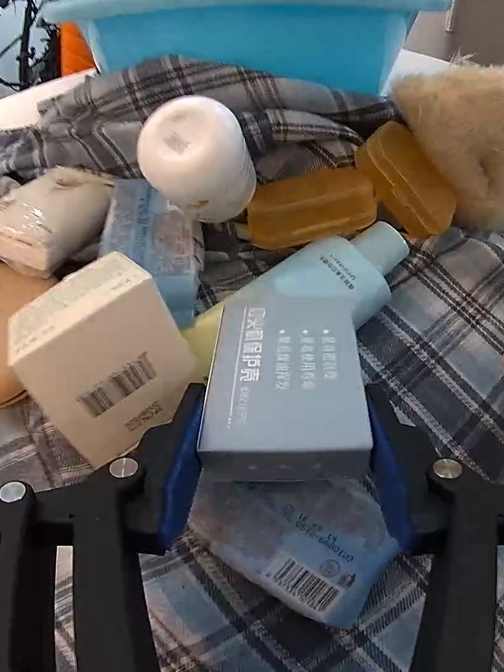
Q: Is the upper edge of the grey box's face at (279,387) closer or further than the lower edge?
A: further
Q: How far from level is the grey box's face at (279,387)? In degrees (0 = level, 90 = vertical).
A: 12 degrees
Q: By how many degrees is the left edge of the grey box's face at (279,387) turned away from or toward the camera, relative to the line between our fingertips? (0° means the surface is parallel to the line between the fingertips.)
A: 2 degrees away from the camera
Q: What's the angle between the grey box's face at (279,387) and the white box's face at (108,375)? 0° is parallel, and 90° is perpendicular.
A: 72 degrees
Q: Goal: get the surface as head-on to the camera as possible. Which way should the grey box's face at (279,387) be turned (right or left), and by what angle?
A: turn it 2 degrees right
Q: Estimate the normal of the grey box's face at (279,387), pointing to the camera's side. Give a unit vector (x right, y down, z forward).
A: (-0.08, -0.68, -0.73)
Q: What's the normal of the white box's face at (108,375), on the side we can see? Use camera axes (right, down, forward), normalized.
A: (0.53, 0.32, -0.79)
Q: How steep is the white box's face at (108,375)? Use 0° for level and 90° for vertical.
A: 61 degrees
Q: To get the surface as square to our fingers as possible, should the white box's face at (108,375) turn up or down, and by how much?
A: turn it 1 degree up
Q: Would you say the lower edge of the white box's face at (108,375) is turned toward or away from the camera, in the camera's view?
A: away from the camera
